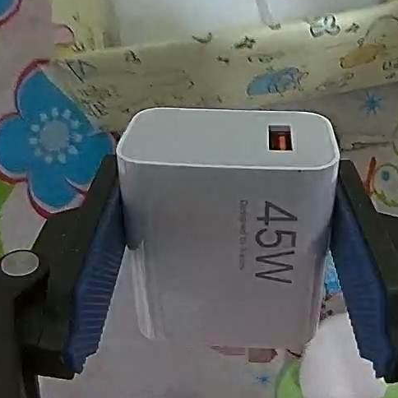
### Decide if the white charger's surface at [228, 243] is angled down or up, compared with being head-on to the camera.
Down.

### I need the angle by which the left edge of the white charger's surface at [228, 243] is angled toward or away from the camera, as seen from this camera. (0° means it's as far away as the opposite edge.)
6° away.

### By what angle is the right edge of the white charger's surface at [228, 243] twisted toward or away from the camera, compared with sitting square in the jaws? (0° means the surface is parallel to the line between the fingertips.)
6° toward.

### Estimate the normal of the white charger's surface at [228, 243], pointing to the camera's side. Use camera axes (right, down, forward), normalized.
x=-0.14, y=0.54, z=-0.83

